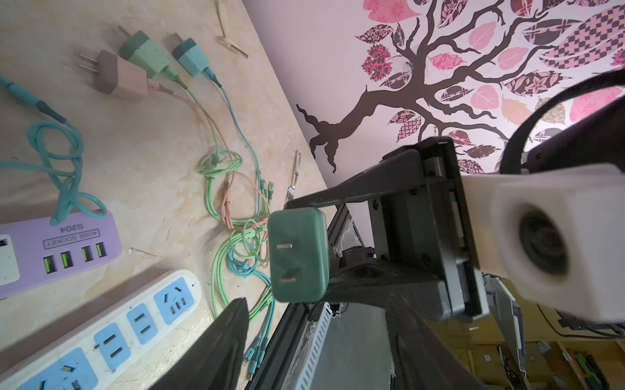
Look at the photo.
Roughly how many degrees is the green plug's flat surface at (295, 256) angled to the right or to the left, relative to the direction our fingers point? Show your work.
Normal (right, down, forward): (-0.22, -0.05, -0.97)
Fingers: (0.00, -0.48, 0.88)
Result: 14 degrees left
